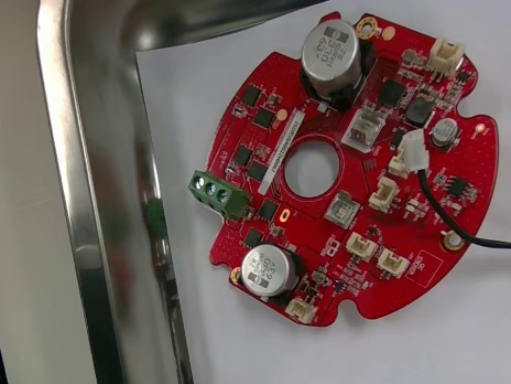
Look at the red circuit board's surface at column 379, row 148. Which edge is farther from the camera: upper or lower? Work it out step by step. Normal (right, down, forward): (-0.31, -0.21, -0.93)
Result: The upper edge.
